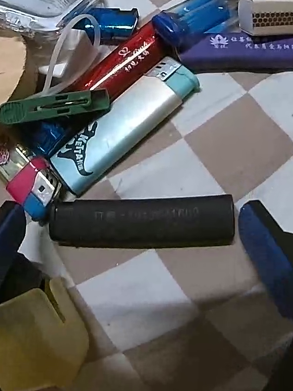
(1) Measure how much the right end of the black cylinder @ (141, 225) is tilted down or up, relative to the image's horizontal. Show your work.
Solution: Ends: right (234, 220); left (48, 223)
Result: 1° up
